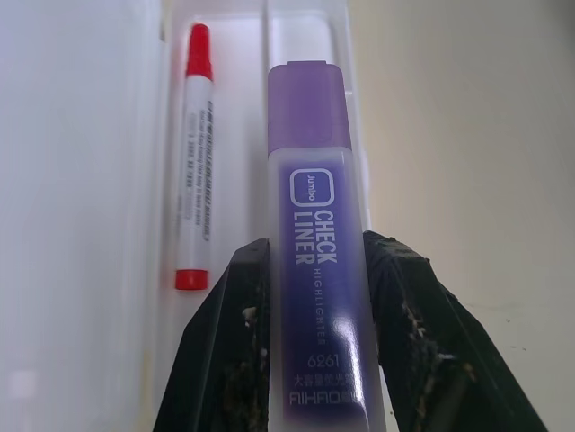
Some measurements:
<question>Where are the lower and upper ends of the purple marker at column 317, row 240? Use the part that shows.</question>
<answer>column 327, row 431 and column 307, row 61</answer>
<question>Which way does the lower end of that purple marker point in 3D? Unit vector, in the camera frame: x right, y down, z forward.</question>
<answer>x=0.02, y=0.92, z=-0.40</answer>
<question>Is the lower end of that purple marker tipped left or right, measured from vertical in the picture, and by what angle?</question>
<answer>3° right.</answer>
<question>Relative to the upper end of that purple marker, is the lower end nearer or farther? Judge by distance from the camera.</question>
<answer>Nearer.</answer>
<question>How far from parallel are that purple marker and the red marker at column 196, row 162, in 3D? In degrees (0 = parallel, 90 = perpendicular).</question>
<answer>11°.</answer>
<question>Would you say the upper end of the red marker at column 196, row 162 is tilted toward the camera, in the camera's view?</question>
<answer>No.</answer>
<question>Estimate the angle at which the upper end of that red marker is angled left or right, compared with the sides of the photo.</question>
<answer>1° right.</answer>
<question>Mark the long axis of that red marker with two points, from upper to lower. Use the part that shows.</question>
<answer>column 200, row 24 and column 193, row 289</answer>
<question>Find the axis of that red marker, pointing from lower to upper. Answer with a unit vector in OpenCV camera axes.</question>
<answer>x=-0.04, y=-0.97, z=0.22</answer>
